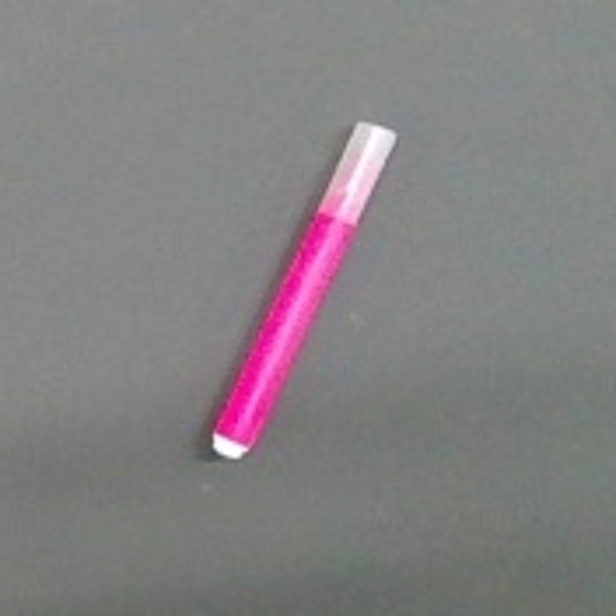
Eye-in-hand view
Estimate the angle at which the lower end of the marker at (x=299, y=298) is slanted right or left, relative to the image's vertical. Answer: Left by 25°.
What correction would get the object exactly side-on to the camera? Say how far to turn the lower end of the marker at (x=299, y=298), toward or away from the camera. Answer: Turn it away from the camera by 4°.
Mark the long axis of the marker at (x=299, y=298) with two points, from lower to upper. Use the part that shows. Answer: (x=225, y=457) and (x=379, y=126)
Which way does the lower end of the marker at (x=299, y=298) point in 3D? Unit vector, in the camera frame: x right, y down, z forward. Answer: (-0.39, 0.92, -0.06)
